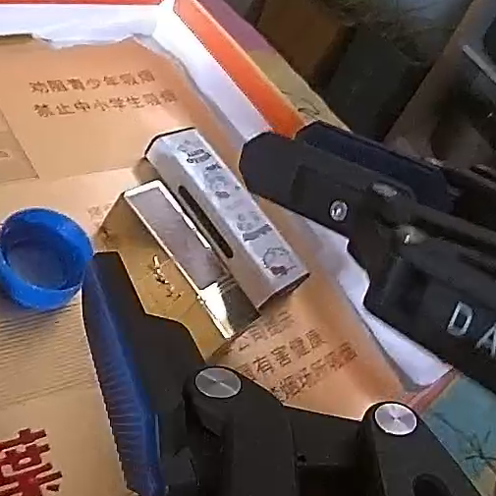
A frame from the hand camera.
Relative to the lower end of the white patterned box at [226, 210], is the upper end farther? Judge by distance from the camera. Yes.
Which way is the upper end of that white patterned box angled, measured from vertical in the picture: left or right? Left.
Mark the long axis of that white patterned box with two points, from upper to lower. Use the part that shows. [164, 131] and [286, 291]
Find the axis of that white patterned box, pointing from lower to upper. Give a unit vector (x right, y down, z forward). x=-0.60, y=-0.78, z=0.21
